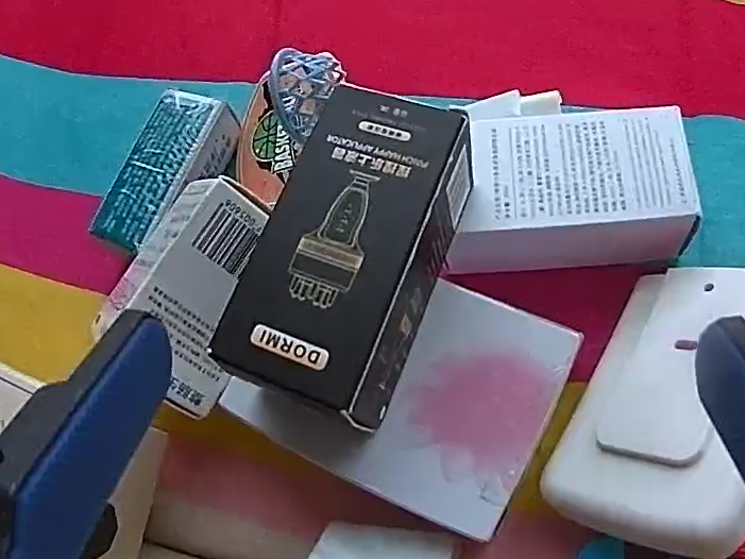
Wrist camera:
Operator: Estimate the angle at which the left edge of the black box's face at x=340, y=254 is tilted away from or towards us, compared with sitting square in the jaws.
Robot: 6 degrees away from us
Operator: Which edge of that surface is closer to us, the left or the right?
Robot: the right edge
